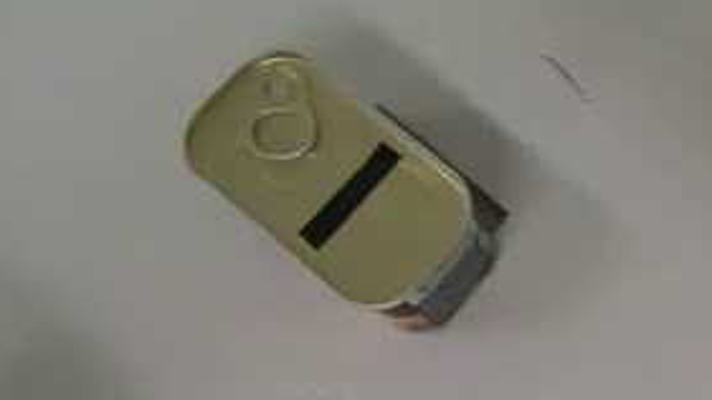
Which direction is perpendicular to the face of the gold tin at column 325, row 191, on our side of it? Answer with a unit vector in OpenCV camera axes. [-0.33, -0.34, -0.88]
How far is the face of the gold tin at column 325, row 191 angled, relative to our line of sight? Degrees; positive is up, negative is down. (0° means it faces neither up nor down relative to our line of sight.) 22
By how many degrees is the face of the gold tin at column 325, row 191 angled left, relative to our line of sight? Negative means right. 22
